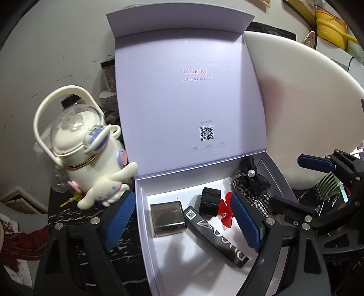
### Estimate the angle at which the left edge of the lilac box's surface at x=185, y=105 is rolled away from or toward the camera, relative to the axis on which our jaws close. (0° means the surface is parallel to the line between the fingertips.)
Toward by 8 deg

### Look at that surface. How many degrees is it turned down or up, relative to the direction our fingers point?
Up by 5 deg

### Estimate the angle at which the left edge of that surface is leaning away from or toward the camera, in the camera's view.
Toward by 10 deg

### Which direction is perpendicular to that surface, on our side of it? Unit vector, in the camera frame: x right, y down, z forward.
[0.15, 0.13, -0.98]

